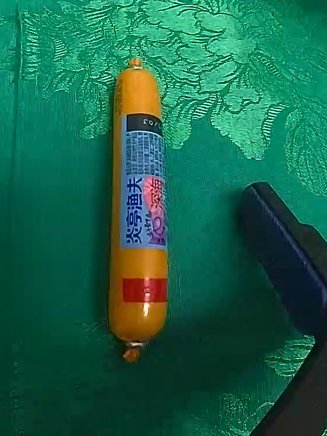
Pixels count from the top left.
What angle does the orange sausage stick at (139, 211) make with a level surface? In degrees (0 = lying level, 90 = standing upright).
0°
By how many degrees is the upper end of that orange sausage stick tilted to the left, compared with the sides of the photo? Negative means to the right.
1
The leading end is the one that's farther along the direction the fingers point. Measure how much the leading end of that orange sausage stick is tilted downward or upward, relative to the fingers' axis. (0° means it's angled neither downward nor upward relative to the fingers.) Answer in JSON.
{"direction": "up", "degrees": 40}
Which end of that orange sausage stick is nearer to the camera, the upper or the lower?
lower
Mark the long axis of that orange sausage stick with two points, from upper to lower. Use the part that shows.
(134, 59) and (137, 361)
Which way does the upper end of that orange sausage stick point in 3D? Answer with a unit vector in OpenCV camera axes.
(-0.05, -0.97, 0.23)
